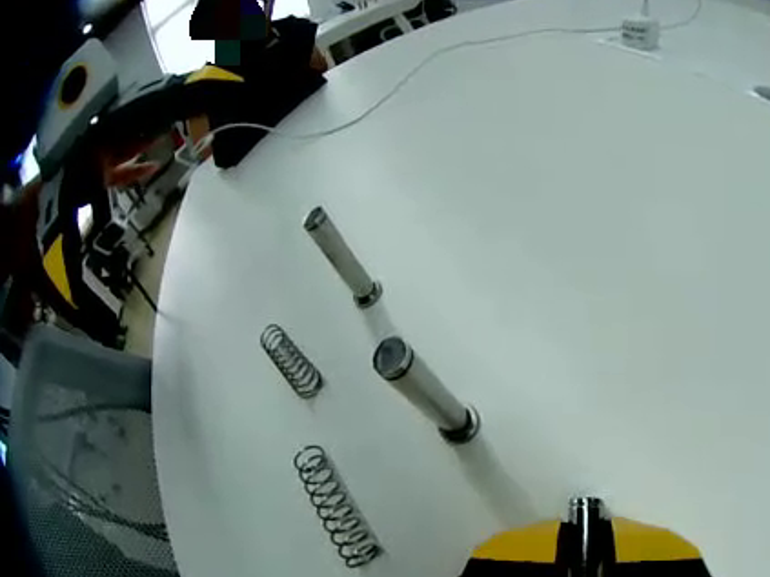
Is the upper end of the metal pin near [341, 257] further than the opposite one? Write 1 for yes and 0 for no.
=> 0
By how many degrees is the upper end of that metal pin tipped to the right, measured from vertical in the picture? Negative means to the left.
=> -35
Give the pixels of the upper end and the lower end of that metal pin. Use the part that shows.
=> [310, 211] and [375, 302]
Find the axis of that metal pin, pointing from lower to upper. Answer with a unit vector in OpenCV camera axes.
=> (-0.44, -0.59, -0.67)
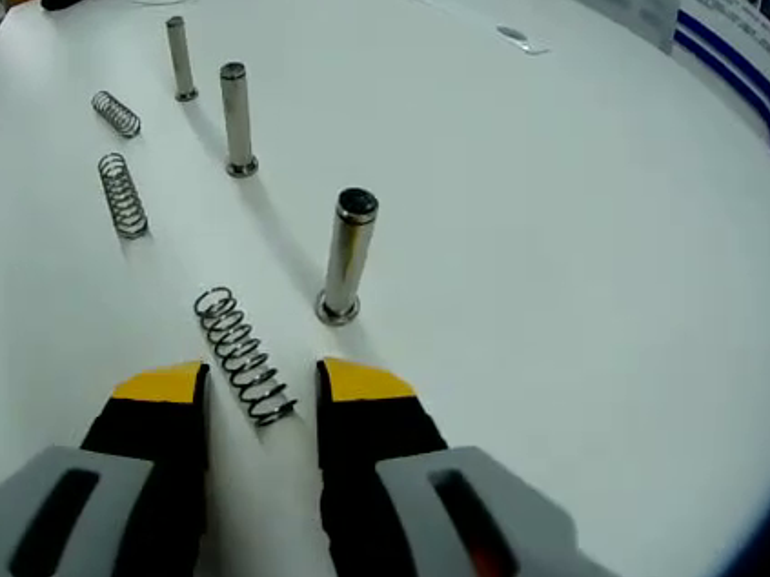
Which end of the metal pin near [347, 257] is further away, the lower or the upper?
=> the lower end
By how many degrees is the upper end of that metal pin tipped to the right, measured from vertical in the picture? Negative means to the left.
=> 11
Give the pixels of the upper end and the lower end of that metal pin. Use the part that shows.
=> [359, 188] and [333, 325]
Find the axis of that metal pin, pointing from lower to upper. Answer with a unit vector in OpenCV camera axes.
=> (0.18, -0.51, -0.84)
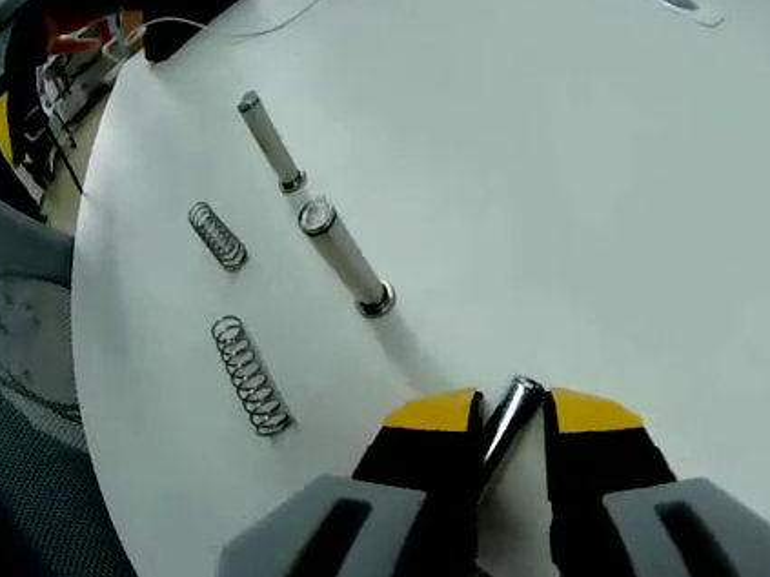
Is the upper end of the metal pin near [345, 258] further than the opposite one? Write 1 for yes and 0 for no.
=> 0
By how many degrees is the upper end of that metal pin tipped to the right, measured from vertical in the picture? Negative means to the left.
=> -35
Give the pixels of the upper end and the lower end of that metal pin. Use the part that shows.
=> [307, 201] and [386, 312]
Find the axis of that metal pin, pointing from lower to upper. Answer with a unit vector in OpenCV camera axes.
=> (-0.29, -0.43, -0.86)
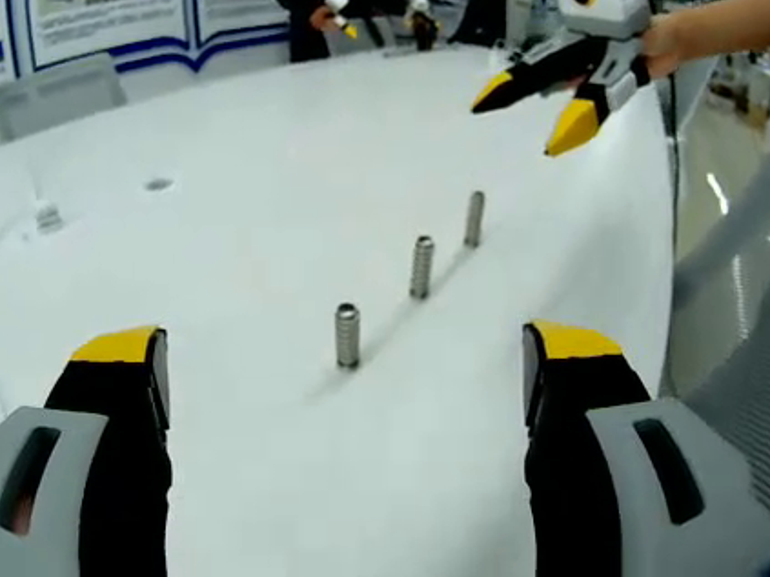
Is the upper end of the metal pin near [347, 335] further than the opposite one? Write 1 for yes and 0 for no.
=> 0
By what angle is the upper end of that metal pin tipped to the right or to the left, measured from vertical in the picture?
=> to the left by 2 deg
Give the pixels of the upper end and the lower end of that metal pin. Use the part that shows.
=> [346, 303] and [348, 368]
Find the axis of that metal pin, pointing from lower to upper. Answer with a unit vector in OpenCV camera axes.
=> (0.03, -0.73, -0.68)
